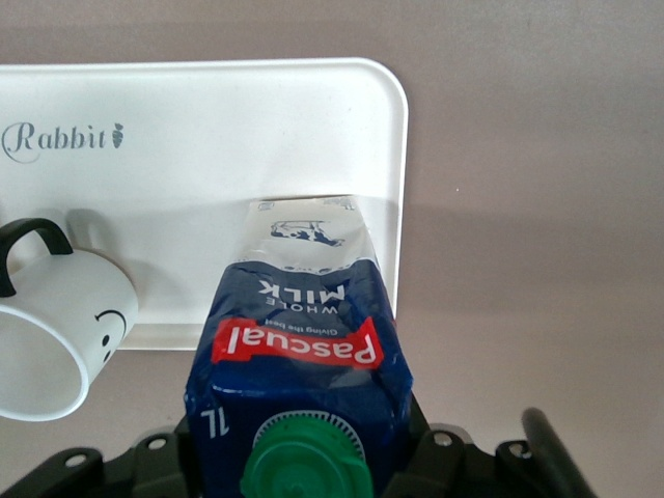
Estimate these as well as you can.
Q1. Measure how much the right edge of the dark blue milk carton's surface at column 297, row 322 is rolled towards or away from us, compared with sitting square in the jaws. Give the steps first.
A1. Normal (right, down, forward): [0.05, -0.92, -0.39]
Line between the fingertips: [1.00, -0.01, 0.00]
Result: Away by 3°.

